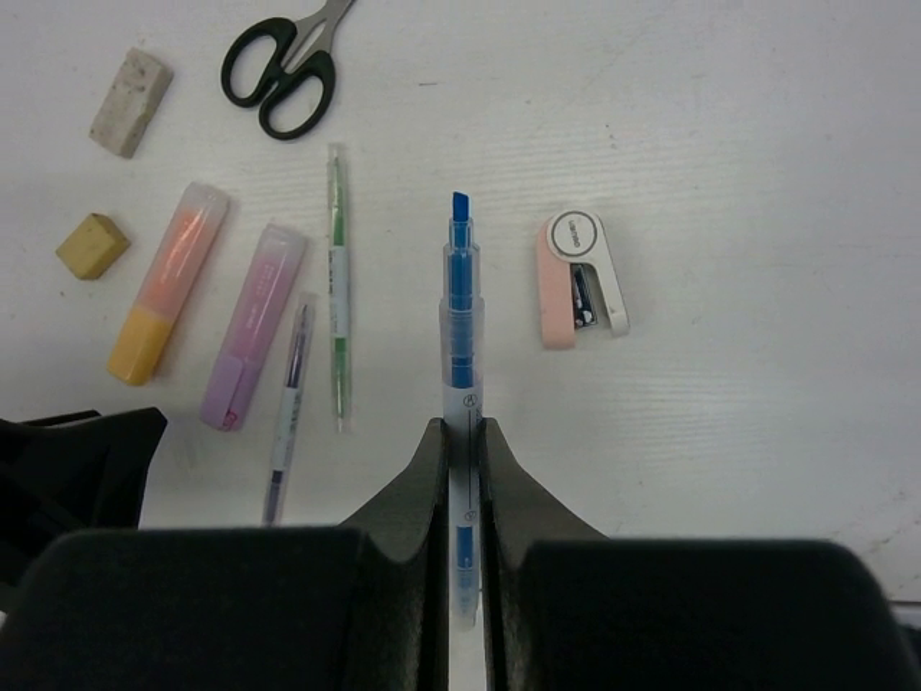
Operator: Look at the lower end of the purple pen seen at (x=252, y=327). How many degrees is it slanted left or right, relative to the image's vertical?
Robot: left by 20°
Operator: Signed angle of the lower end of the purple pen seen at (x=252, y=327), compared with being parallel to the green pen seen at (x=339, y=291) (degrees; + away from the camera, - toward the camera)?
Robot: 7
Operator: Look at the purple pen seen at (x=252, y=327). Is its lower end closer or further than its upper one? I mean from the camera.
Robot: further
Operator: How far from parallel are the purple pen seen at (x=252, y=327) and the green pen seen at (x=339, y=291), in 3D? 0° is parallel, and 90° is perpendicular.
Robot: 22°
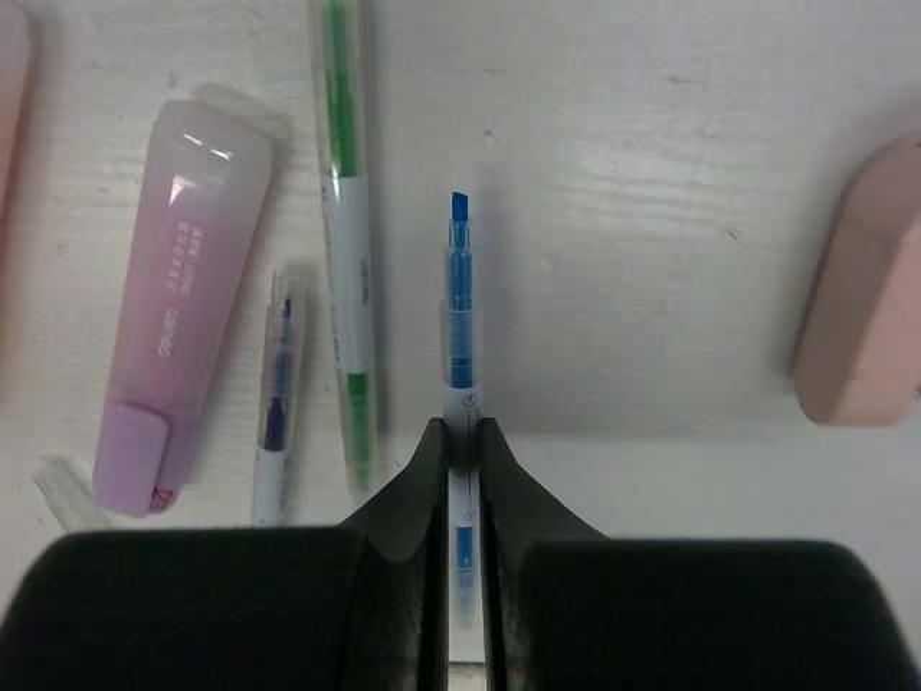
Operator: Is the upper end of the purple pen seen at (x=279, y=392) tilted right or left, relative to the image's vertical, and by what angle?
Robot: right by 6°
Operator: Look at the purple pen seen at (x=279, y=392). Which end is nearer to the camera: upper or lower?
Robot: upper
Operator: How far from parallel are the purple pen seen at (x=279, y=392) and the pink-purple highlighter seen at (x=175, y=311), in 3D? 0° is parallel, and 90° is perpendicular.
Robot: 11°
